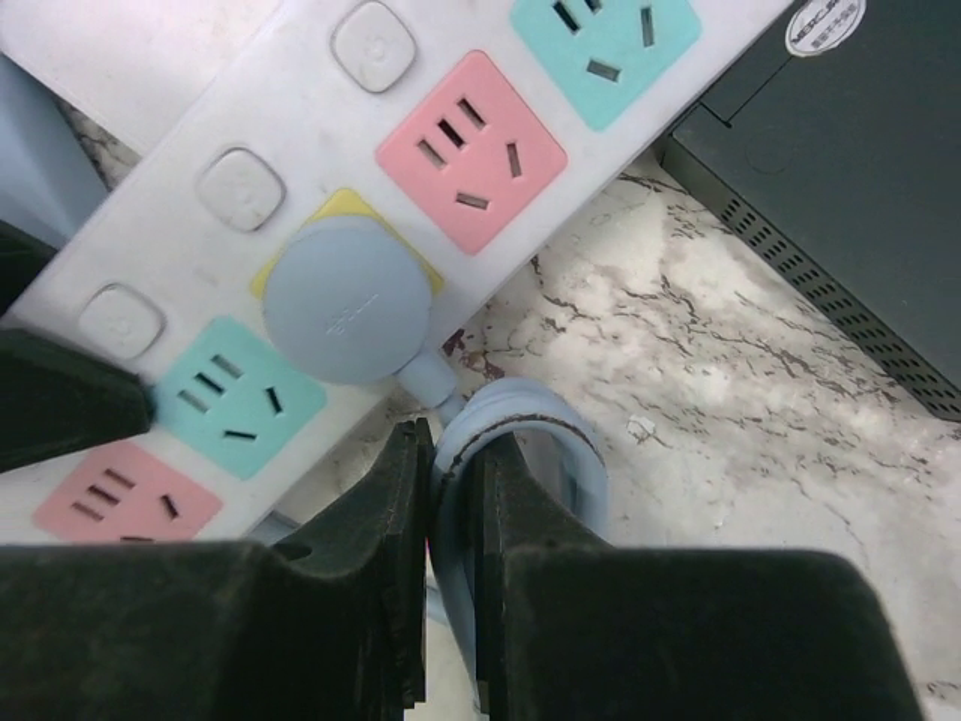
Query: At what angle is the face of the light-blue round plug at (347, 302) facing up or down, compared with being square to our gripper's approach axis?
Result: up by 33 deg
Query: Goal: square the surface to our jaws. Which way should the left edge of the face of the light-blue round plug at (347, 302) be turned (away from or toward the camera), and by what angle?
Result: turn it away from the camera by 15 deg
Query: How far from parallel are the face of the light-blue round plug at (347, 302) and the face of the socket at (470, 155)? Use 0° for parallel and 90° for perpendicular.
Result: 9 deg
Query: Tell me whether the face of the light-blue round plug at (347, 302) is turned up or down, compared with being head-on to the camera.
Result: down
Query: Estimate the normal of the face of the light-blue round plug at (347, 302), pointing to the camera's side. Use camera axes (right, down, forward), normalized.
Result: x=0.25, y=0.27, z=-0.93
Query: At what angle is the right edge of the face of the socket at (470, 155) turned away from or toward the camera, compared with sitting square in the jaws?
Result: away from the camera by 14 deg
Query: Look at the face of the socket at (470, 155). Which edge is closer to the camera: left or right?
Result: the left edge
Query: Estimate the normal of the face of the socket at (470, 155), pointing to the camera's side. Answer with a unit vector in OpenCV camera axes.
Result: x=0.22, y=0.42, z=-0.88
